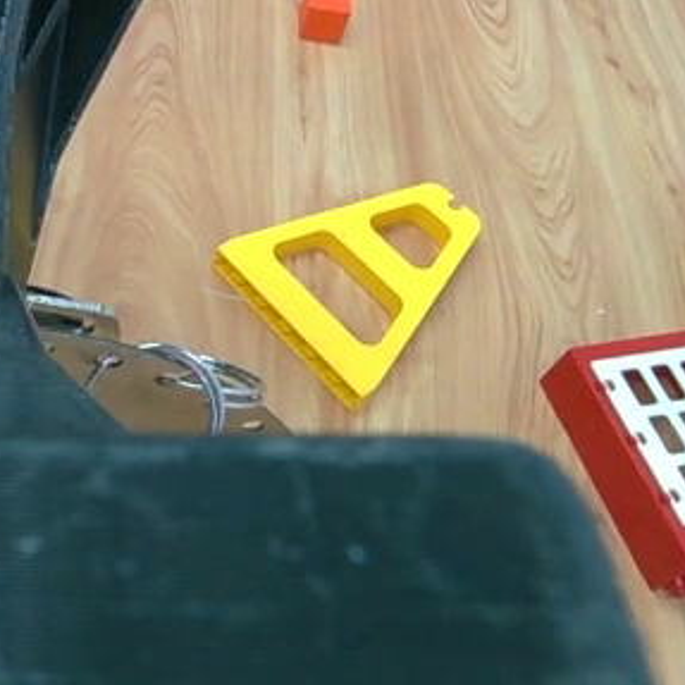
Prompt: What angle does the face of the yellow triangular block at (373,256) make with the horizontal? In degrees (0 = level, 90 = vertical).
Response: 1°

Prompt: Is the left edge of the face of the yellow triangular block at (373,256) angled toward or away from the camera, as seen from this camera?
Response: toward

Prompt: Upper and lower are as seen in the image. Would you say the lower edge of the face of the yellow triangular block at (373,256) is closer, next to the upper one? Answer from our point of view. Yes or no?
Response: yes

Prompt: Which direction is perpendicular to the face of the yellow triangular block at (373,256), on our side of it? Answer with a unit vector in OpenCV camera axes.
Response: [0.28, -0.50, -0.82]

